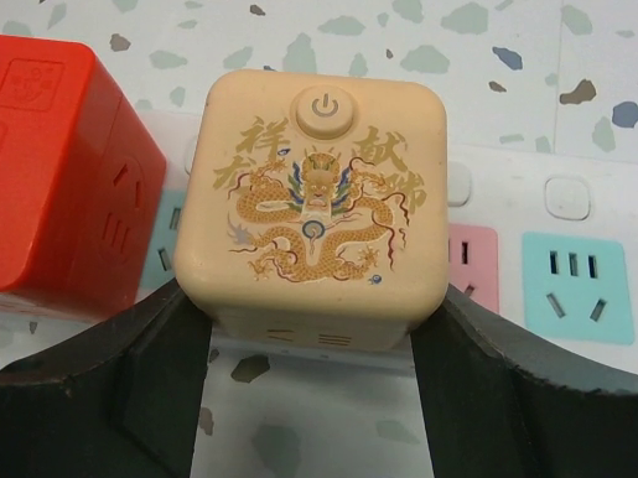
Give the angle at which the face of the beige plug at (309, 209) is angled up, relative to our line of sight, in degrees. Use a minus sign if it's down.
22
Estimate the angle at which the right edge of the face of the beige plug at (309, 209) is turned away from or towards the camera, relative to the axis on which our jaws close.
0°
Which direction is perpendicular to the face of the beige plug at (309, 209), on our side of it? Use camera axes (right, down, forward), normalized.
(0.01, -0.32, -0.95)
